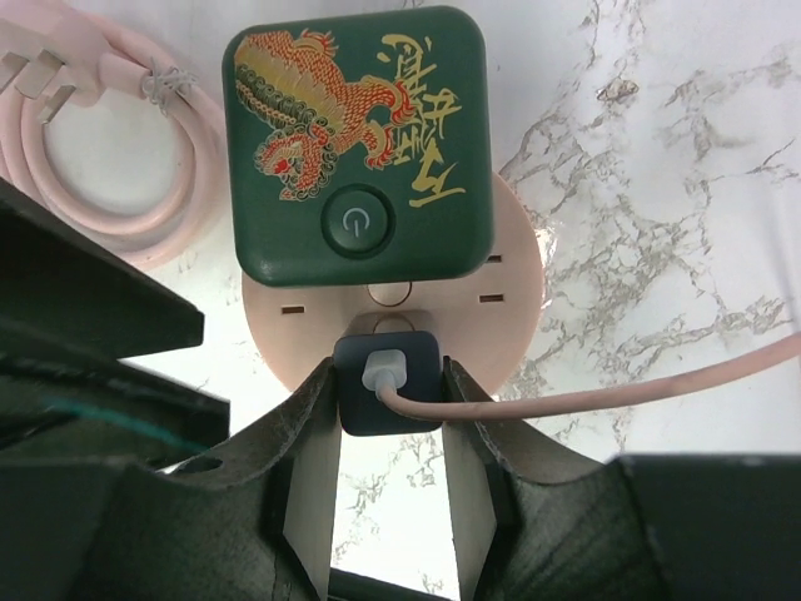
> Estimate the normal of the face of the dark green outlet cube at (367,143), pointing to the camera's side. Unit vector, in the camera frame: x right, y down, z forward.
(-0.07, 0.08, -0.99)
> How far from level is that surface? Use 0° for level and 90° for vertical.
10°.
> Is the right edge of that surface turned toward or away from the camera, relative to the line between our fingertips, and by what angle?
4° toward.
